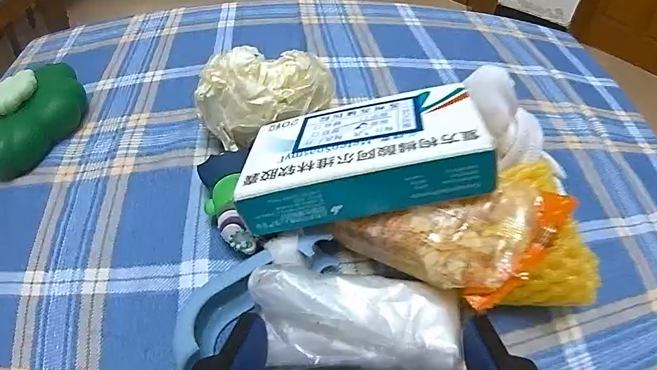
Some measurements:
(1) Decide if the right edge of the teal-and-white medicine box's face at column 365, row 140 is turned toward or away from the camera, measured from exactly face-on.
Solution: toward
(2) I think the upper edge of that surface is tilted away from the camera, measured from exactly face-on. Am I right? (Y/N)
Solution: Y
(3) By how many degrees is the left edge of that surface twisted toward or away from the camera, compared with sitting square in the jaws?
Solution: away by 14°
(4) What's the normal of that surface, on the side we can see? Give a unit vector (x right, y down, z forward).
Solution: [-0.29, -0.76, -0.58]
